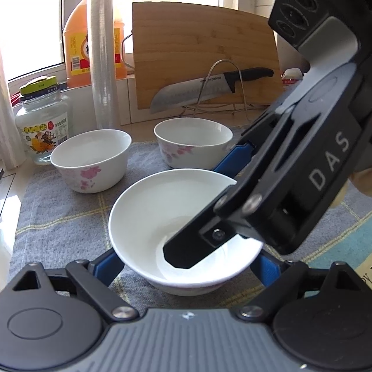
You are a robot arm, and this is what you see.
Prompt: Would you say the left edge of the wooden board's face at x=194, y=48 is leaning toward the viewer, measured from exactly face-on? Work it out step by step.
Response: Normal (right, down, forward): [0.29, 0.22, -0.93]
Result: yes

